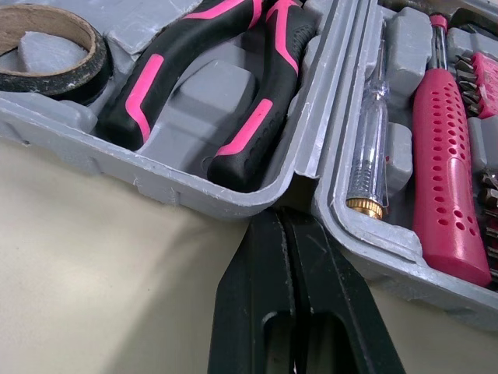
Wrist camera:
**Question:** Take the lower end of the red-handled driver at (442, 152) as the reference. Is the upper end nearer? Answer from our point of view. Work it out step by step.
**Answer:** Ends: upper (433, 15); lower (449, 283)
Axis, lower to upper (right, down, forward): [0.31, -0.77, 0.56]
Result: nope

